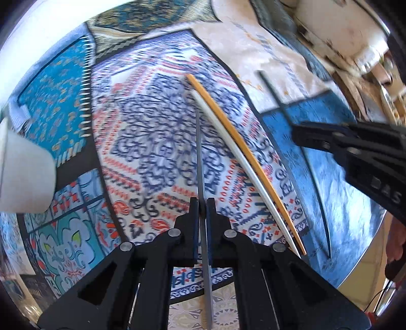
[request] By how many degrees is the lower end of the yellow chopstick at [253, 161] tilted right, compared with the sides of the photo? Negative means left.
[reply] 33
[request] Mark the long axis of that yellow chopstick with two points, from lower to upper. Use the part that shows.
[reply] [305, 255] and [187, 74]
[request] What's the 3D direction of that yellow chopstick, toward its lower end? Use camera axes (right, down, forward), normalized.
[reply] x=0.54, y=0.83, z=-0.13
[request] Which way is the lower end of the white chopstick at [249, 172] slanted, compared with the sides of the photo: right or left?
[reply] right
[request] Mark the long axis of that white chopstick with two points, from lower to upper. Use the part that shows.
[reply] [298, 258] and [191, 90]
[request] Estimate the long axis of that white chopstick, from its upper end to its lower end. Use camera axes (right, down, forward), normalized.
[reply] x=0.53, y=0.83, z=-0.14
